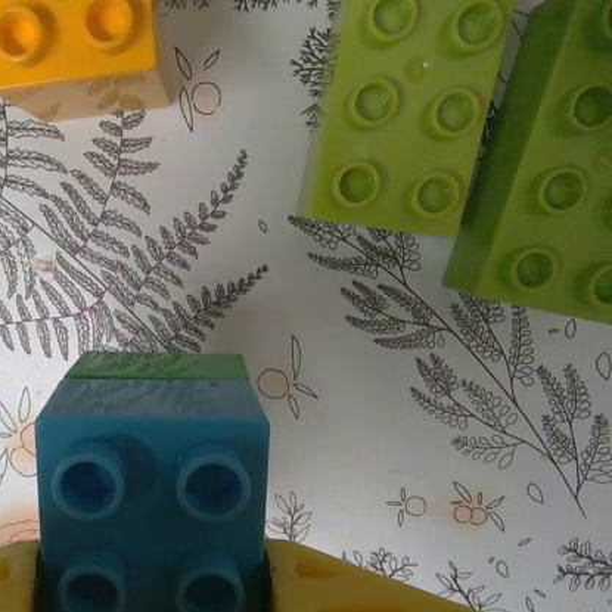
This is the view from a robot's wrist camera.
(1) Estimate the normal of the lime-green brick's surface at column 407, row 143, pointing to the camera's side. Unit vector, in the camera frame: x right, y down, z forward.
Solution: x=0.15, y=0.15, z=-0.98
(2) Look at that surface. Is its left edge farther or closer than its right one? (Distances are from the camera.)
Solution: closer
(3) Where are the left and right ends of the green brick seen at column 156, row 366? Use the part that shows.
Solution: column 67, row 364 and column 247, row 368
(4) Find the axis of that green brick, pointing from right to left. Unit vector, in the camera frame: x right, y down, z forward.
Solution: x=-0.98, y=-0.03, z=-0.22
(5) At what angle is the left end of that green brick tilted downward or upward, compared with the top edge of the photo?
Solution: 1° upward
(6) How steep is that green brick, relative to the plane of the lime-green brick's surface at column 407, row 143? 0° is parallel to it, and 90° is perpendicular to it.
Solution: 3°
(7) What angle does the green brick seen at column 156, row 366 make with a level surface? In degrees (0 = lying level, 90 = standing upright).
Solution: 3°
